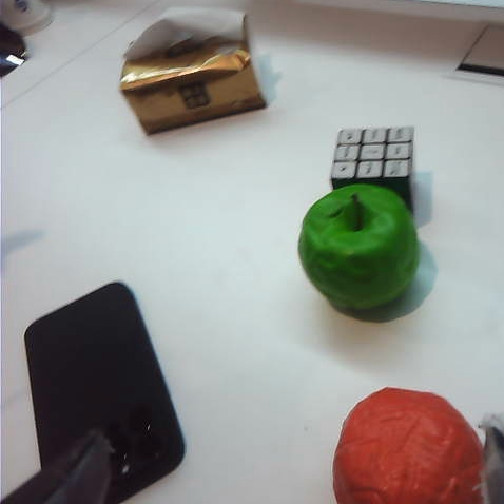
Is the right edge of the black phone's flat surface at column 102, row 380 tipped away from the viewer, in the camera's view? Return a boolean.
false
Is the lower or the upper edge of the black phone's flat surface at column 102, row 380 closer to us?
lower
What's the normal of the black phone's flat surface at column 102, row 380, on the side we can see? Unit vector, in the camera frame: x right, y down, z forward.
(-0.28, -0.64, -0.72)
